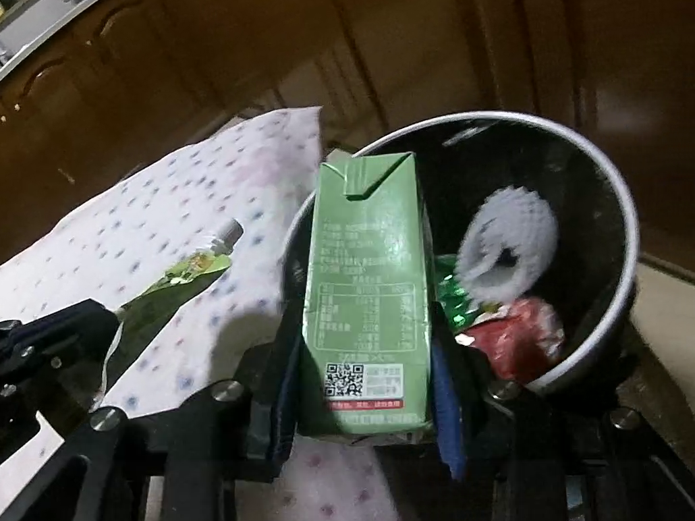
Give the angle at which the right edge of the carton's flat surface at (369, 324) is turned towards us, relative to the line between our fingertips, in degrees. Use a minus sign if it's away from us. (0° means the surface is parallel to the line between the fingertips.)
7
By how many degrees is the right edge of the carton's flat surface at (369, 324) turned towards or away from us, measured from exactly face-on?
6 degrees towards
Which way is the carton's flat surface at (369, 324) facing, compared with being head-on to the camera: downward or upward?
Up
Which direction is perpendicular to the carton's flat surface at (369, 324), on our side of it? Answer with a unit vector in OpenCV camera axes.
x=-0.15, y=-0.45, z=-0.88
